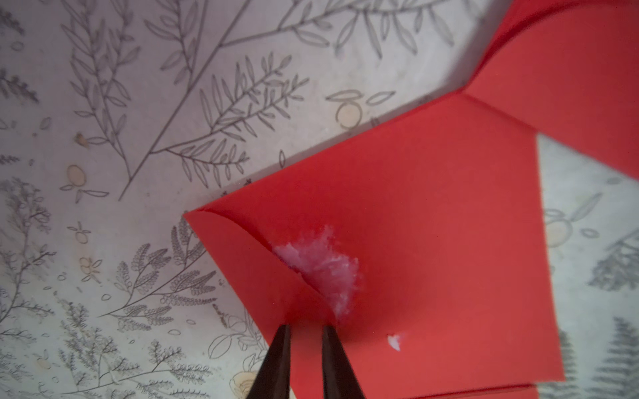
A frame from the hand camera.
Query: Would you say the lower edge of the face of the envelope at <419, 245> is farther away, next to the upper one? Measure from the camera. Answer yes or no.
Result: Yes.
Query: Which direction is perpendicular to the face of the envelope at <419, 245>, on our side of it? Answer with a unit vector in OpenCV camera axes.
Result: (-0.09, 0.29, -0.95)
